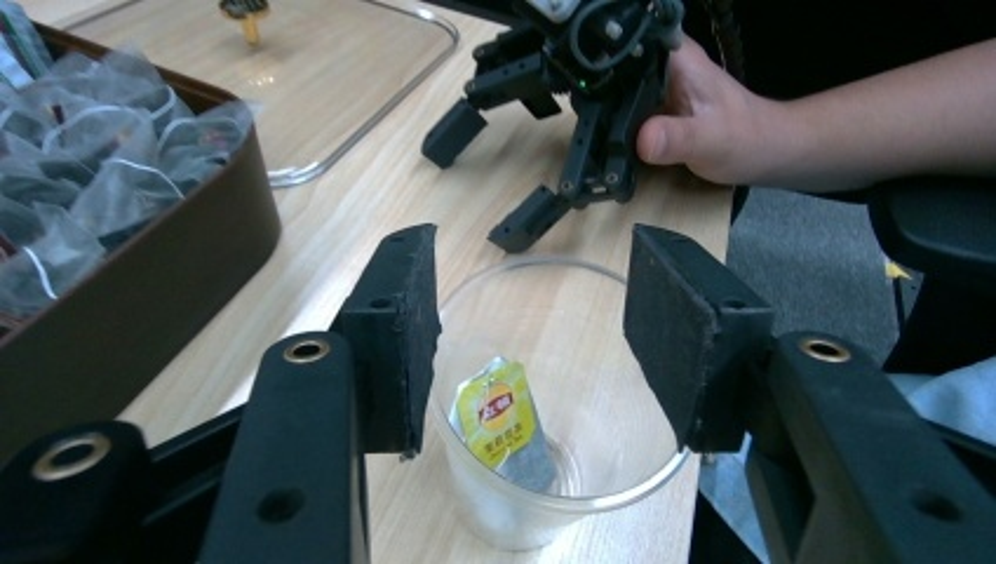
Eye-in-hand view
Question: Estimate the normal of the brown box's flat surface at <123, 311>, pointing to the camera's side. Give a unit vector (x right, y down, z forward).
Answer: x=0.92, y=0.38, z=-0.13

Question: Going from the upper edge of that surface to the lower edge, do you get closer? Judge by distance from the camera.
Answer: no

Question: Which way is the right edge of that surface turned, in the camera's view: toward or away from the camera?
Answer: away

